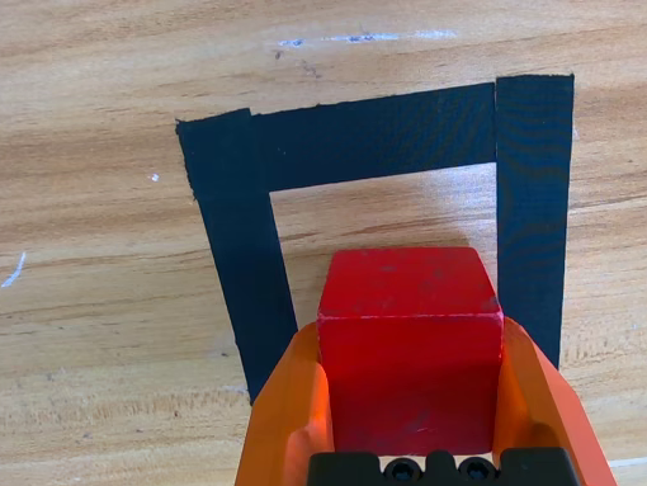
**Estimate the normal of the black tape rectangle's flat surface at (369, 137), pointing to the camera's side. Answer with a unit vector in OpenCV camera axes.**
[-0.08, 0.31, -0.95]

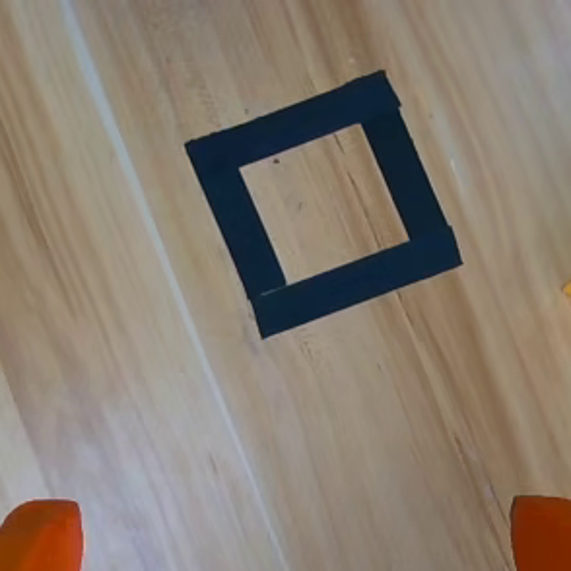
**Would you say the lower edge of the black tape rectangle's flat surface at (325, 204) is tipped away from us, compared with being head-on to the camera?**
no

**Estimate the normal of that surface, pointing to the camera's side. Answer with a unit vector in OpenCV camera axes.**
[0.03, -0.29, -0.96]

